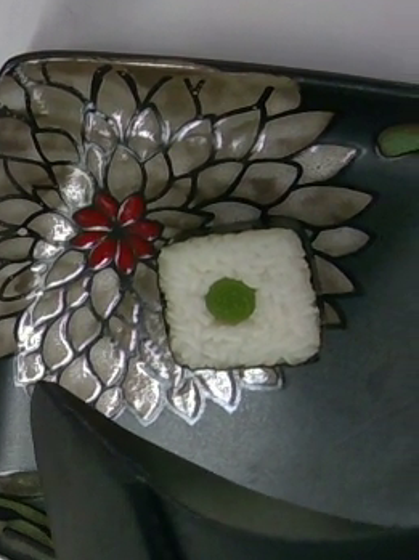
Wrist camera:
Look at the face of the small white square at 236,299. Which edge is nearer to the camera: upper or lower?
upper
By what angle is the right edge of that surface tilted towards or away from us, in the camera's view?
6° towards
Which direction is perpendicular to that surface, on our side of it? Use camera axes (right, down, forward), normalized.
(-0.14, 0.18, -0.97)
